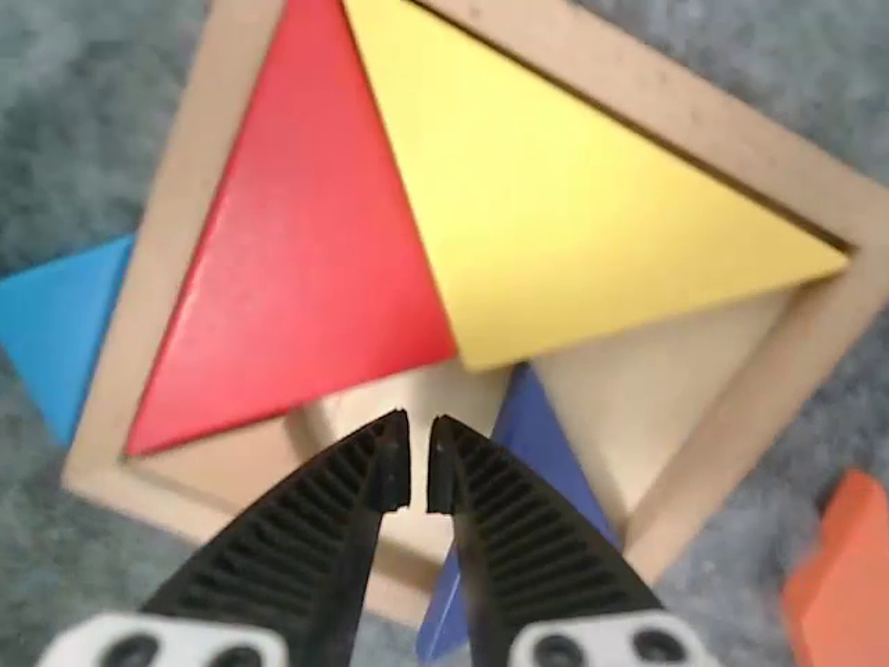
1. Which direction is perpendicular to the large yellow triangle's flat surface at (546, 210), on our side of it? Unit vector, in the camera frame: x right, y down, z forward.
[-0.03, 0.37, -0.93]
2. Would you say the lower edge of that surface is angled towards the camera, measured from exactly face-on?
no
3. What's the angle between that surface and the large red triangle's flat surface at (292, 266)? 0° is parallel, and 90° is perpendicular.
1°
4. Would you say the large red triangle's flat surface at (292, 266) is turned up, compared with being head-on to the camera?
no
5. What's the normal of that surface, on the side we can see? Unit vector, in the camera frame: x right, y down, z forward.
[-0.02, 0.36, -0.93]
